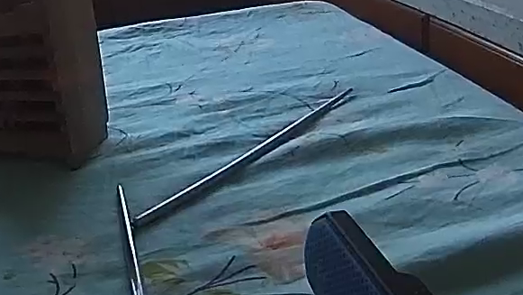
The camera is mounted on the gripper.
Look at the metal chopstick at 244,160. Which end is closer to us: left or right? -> Left.
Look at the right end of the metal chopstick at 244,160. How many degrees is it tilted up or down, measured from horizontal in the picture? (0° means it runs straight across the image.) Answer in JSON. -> {"direction": "up", "degrees": 32}
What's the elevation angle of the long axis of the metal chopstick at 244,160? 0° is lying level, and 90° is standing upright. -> 1 degree.
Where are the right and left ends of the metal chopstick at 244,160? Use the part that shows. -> 351,89 and 134,225
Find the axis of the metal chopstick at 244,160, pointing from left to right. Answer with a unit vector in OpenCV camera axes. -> (0.65, -0.39, 0.65)
